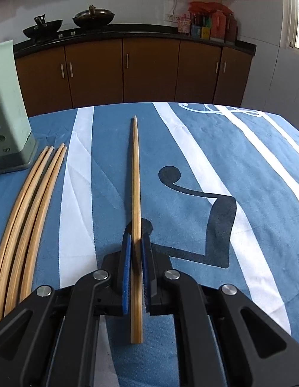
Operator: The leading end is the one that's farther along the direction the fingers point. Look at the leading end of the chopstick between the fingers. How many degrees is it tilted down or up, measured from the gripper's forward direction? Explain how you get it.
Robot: Ends: upper (135, 115); lower (137, 343)
Axis, lower to upper (right, down, forward): x=-0.05, y=-0.76, z=0.64
Fingers: x=-0.07, y=-0.26, z=0.96
Result: 35 degrees up
